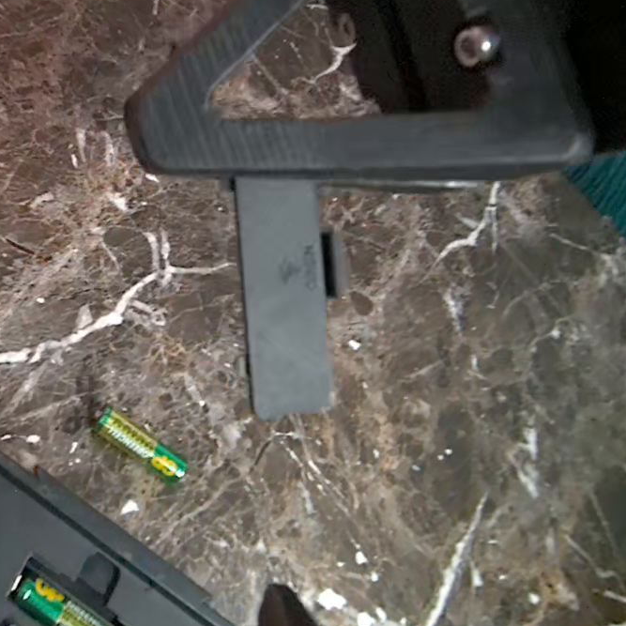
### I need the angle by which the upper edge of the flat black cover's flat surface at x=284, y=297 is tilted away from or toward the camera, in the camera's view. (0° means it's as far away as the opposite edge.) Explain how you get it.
Normal (right, down, forward): [0.37, 0.13, -0.92]
Result: Toward by 7 degrees.

